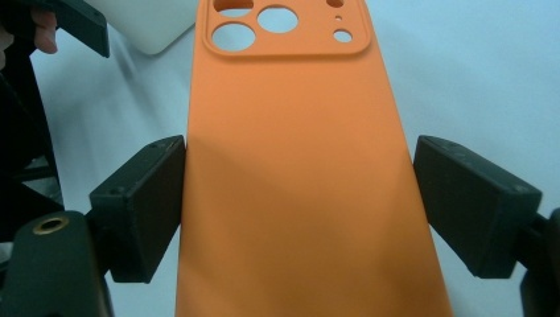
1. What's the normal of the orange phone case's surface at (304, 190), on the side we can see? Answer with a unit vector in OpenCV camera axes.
[0.04, -0.36, -0.93]
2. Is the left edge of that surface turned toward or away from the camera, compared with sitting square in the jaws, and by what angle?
toward by 2°
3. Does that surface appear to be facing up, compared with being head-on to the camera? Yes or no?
yes
